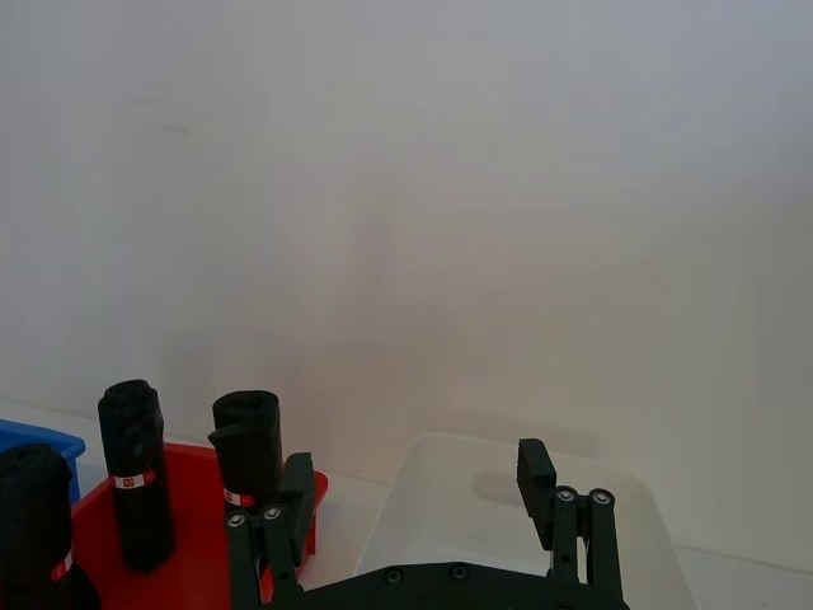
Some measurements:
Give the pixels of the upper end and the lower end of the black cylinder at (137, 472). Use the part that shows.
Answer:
(122, 382) and (154, 569)
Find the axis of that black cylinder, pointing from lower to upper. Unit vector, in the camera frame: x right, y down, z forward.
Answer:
x=0.06, y=-0.93, z=-0.36
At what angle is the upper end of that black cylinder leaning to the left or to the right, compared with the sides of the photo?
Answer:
To the left by 10 degrees.
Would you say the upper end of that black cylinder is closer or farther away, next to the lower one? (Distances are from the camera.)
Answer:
Closer.
